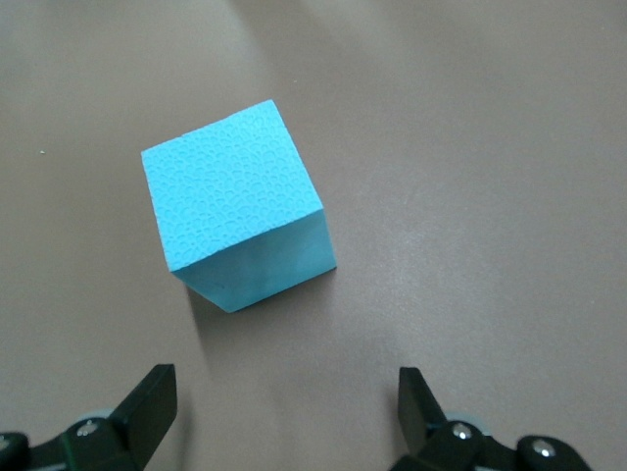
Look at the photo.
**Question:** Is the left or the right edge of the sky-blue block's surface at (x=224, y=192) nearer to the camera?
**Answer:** the right edge

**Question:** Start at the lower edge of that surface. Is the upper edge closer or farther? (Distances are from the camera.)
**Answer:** farther

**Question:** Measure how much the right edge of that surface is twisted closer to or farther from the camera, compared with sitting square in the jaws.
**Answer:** closer to the camera by 7°

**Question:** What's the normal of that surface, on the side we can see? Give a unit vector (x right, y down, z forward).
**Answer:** [-0.13, -0.40, -0.91]

